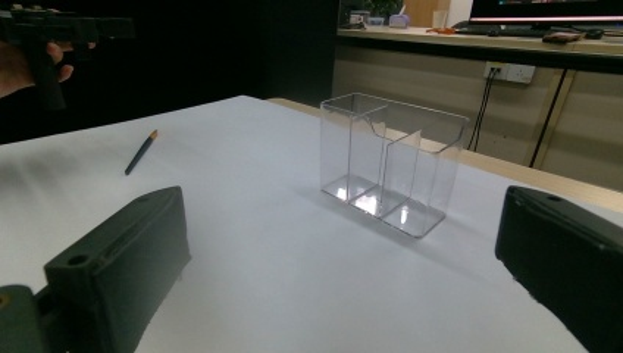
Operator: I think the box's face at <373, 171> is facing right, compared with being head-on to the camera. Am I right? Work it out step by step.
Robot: Normal (right, down, forward): [-0.70, 0.36, -0.61]
Result: No.
